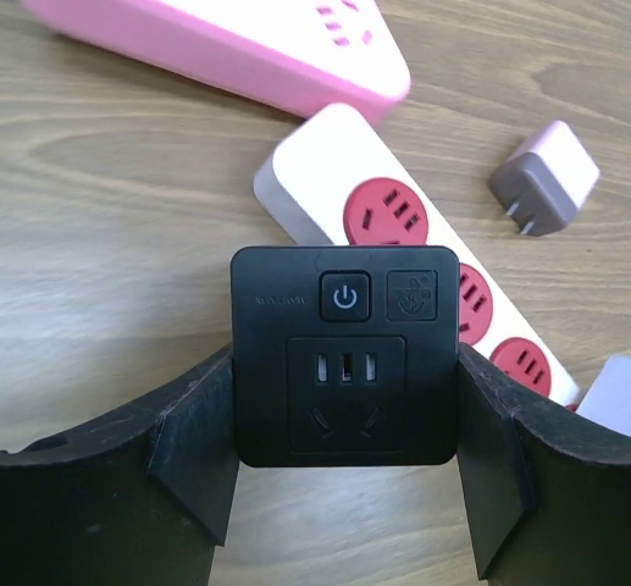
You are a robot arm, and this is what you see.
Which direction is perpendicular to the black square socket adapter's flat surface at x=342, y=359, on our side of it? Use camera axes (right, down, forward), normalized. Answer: [-0.08, -0.04, -1.00]
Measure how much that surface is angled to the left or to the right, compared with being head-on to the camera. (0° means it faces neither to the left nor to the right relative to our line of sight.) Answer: left by 2°
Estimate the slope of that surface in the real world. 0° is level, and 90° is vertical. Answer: 24°
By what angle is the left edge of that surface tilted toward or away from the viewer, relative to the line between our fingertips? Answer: toward by 2°
